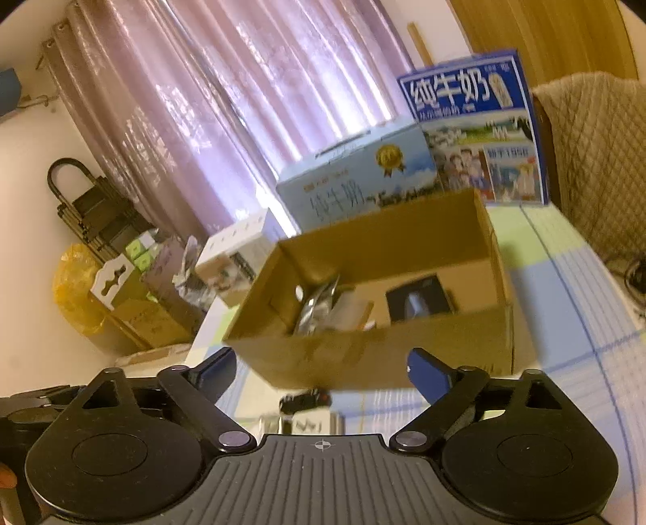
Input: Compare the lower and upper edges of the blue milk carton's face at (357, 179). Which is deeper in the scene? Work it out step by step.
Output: Normal (right, down, forward): [-0.01, 0.57, -0.82]
Result: Lower
